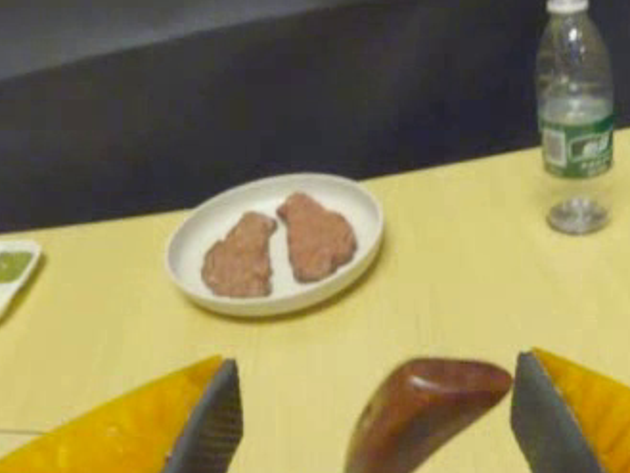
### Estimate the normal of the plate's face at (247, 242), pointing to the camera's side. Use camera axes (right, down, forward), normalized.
[-0.25, -0.75, -0.61]

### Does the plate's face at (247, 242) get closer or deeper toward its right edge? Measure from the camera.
Closer.

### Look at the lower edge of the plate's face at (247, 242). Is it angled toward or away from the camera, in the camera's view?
Toward.

